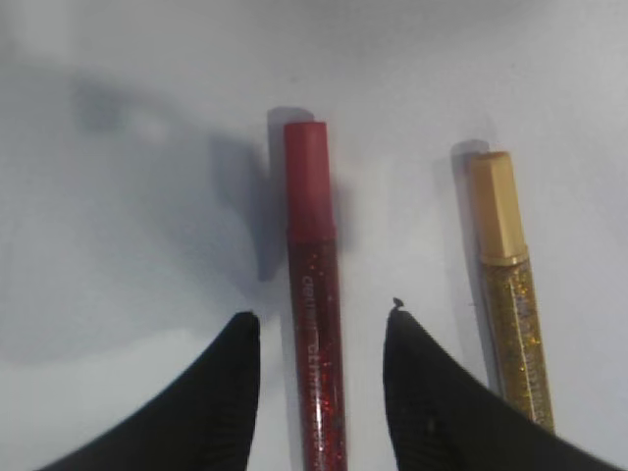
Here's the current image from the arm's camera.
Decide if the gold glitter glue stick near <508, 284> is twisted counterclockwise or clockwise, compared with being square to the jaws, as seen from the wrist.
Counterclockwise.
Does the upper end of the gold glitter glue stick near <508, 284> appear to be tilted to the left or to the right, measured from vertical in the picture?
To the left.
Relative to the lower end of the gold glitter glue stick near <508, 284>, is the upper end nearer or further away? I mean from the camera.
Nearer.
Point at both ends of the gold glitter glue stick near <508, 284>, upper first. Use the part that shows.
<489, 153> and <530, 430>
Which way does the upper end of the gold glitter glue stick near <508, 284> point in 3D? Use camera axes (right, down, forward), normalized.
x=-0.23, y=-0.93, z=-0.28
